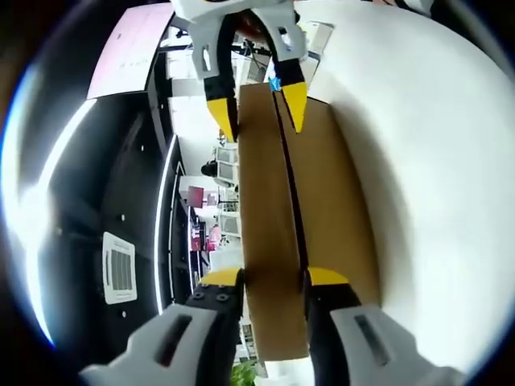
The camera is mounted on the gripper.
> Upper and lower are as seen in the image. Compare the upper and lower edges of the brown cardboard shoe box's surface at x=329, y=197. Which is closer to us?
the lower edge
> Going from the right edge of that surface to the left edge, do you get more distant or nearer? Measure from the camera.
nearer
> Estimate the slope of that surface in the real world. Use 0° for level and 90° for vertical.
86°
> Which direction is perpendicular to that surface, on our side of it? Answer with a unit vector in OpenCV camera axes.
[0.27, -0.37, -0.89]
